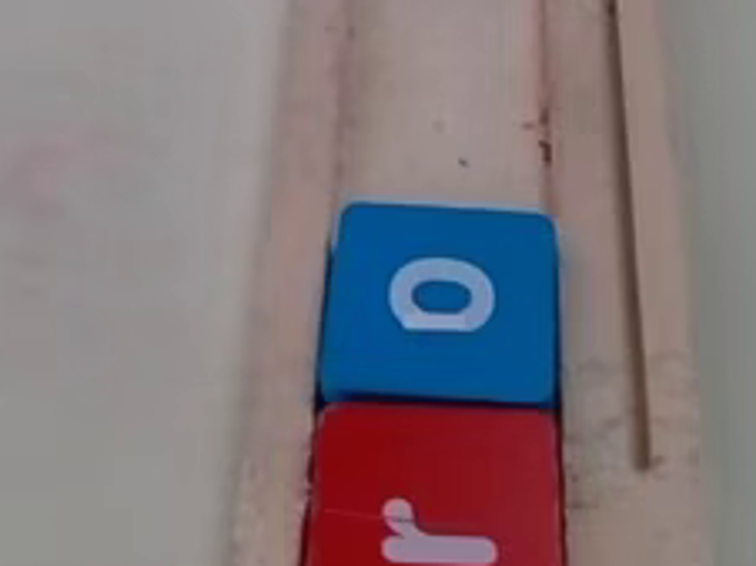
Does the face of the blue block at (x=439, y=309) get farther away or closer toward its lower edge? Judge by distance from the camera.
closer
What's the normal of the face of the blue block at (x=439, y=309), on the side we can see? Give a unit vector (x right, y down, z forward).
(-0.01, -0.53, -0.85)
